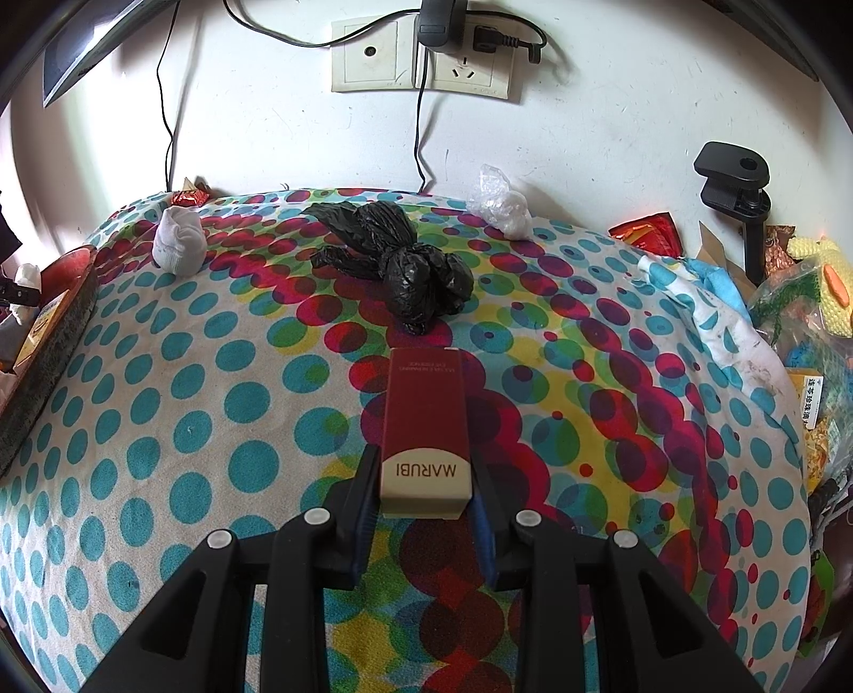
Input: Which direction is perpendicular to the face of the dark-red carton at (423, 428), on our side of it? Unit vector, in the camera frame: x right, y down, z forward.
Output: [0.04, -0.69, -0.72]
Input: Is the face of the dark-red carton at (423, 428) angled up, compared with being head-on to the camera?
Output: yes
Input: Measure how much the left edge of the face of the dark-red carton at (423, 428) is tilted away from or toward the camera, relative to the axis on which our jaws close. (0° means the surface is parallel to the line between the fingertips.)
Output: toward by 1°
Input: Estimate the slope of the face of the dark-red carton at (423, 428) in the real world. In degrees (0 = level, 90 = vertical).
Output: 1°
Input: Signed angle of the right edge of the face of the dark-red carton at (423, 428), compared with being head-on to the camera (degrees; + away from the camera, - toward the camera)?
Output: 2
